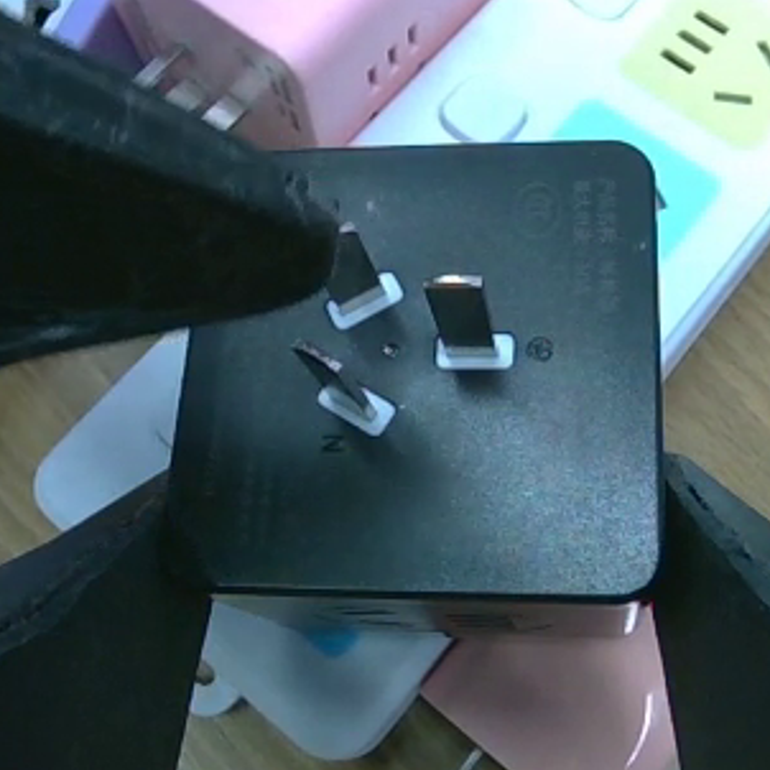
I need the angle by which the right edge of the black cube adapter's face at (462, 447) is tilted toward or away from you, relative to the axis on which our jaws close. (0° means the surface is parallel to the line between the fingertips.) toward by 5°
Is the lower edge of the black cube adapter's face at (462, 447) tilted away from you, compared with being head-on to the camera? no
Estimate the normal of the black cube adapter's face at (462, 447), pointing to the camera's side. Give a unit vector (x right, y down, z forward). [-0.18, -0.32, -0.93]
